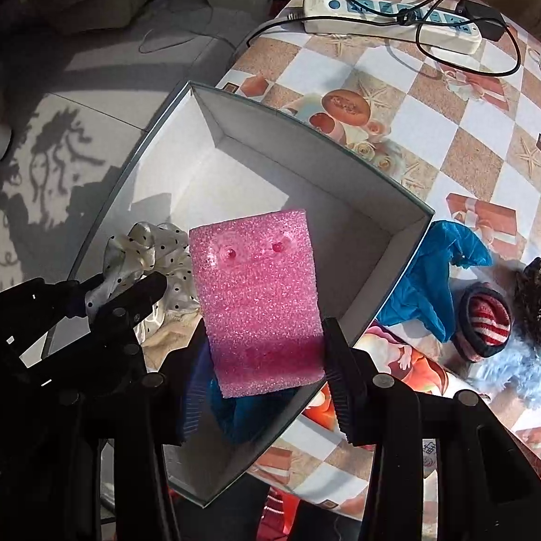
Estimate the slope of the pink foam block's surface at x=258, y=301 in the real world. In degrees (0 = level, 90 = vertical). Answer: 16°
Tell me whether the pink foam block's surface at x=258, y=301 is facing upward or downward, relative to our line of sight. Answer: Down
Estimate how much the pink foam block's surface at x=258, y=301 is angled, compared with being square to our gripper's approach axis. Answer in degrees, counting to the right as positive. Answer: 5
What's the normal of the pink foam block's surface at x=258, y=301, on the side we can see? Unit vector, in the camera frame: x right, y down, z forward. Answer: x=0.08, y=0.12, z=-0.99
